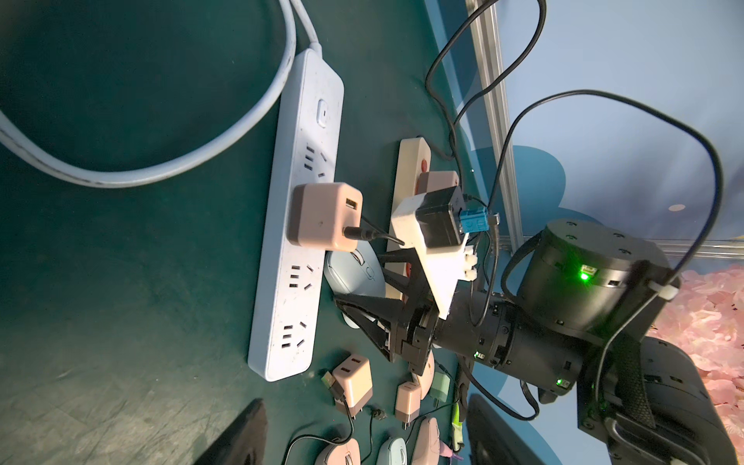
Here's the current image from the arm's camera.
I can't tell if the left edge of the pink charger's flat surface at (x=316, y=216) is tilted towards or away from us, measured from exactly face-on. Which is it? Away.
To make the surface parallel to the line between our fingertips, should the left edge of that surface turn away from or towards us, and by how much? Turn it towards us by 29°.
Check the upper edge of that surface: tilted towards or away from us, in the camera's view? Away.
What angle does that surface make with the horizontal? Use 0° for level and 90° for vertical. 83°.
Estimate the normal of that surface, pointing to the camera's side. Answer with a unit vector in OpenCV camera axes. [-0.47, -0.14, -0.87]
